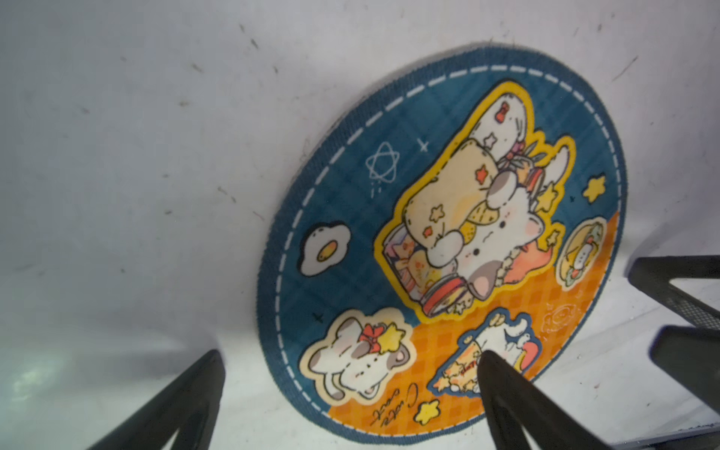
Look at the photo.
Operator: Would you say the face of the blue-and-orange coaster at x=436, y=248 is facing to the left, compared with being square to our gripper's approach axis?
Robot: No.
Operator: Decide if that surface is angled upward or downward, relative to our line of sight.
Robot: Down.
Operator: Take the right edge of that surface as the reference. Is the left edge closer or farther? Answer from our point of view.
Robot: Closer.
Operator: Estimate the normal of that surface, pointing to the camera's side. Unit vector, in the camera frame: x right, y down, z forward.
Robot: [0.27, 0.32, -0.91]
